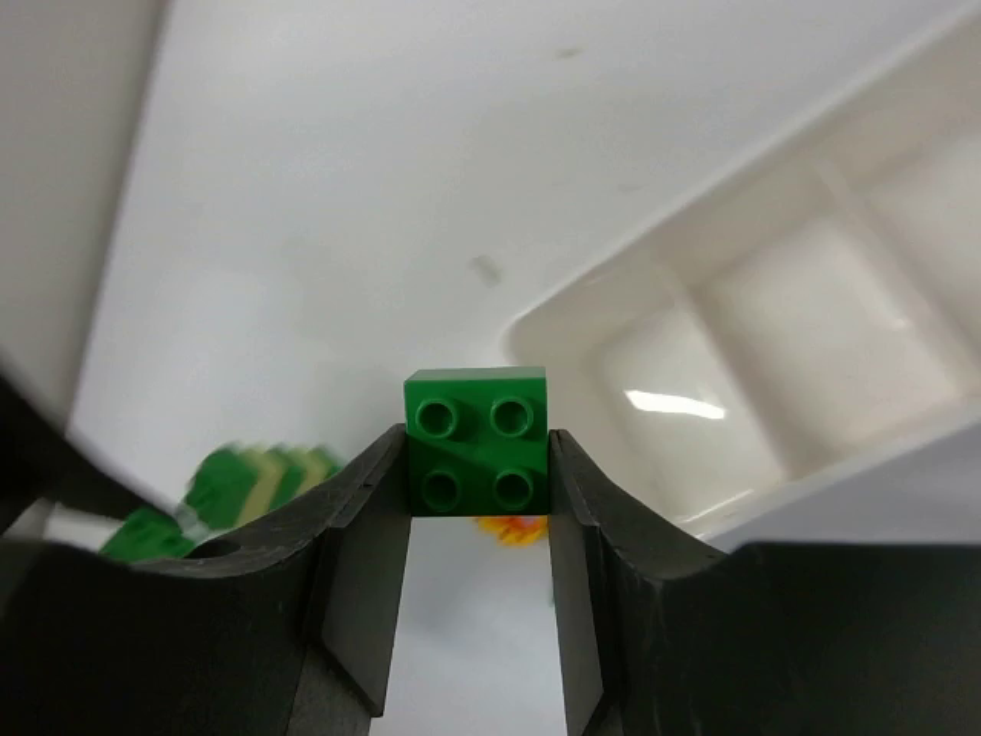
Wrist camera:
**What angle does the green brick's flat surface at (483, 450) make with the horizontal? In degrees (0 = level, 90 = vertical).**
29°.

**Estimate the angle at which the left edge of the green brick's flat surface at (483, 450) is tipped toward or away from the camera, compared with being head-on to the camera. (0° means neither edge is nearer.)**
Away by 7°.

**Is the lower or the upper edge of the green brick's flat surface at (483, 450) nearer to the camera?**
Upper.

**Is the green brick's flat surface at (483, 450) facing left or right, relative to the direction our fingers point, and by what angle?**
Left by 6°.

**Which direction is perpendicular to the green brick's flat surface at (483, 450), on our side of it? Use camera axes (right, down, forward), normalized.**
x=-0.10, y=0.10, z=-0.99

